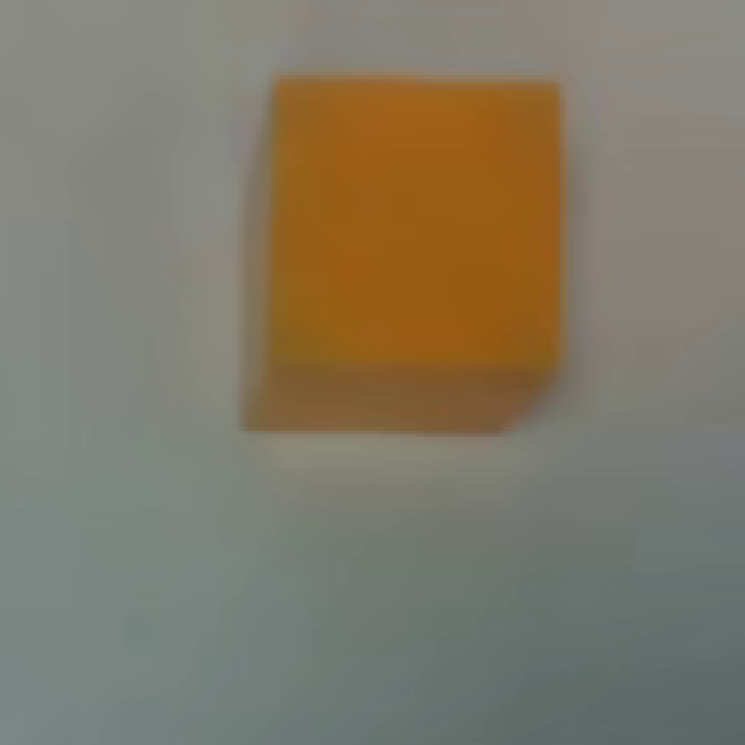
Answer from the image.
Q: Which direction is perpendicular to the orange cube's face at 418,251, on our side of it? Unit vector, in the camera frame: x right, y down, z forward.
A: (0.12, -0.31, -0.94)
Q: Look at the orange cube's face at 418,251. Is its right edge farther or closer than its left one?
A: Farther.
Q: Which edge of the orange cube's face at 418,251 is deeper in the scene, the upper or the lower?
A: The upper edge.
